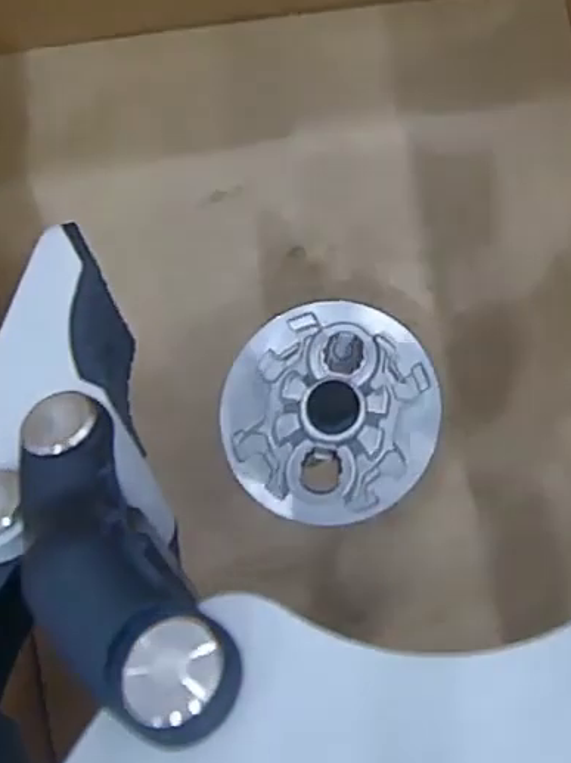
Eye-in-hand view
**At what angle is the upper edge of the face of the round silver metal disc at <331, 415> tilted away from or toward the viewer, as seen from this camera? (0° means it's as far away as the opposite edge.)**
10° toward.

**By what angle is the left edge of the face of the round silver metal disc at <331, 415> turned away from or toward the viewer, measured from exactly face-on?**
2° away.

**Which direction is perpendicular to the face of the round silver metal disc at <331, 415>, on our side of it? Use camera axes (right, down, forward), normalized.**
(-0.10, 0.12, -0.99)

